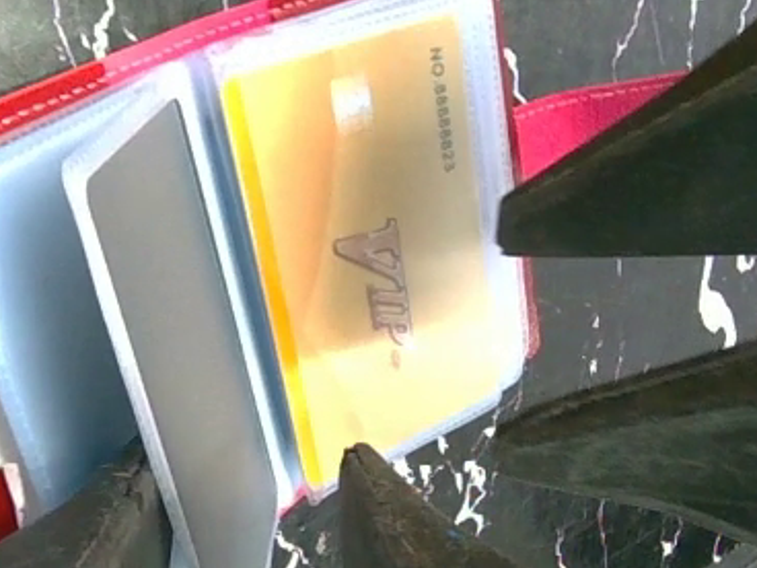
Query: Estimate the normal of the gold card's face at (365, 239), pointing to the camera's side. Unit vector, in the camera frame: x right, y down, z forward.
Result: x=0.62, y=0.20, z=-0.76
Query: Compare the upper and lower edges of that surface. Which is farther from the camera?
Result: Lower
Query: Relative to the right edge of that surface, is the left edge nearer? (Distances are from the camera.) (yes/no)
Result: Yes
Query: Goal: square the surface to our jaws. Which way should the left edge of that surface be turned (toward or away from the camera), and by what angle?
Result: Turn it 31 deg away from the camera
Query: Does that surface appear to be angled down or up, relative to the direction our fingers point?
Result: Up
